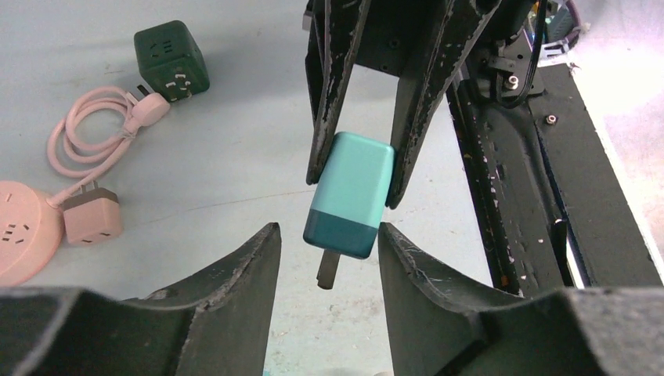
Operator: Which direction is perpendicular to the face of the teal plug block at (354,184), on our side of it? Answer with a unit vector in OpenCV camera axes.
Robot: x=0.06, y=-0.16, z=-0.99
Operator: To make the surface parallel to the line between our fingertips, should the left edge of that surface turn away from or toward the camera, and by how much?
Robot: Turn it away from the camera by 3°
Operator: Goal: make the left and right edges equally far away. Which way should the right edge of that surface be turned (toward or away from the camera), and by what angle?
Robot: Turn it toward the camera by 7°
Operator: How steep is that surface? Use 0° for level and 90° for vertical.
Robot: 14°
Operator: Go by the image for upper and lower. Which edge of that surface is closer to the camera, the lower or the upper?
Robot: The lower edge
